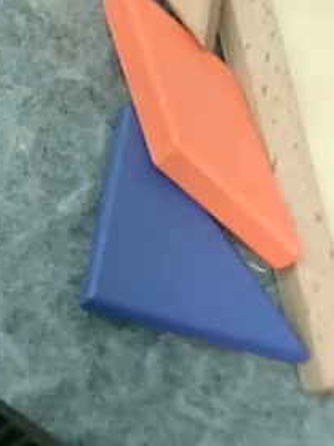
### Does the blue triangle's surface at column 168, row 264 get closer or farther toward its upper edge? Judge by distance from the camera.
Farther.

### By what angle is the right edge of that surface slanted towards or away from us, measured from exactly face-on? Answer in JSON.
{"direction": "away", "degrees": 27}

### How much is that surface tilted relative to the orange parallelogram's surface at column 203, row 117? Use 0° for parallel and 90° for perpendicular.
22°.

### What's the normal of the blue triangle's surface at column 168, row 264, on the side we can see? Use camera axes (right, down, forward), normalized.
[0.44, -0.28, -0.85]

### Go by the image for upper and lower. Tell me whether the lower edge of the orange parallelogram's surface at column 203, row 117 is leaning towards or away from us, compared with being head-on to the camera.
Towards.

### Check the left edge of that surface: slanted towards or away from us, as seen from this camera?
Towards.

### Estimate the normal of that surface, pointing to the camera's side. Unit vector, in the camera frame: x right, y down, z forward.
[0.66, -0.45, -0.60]

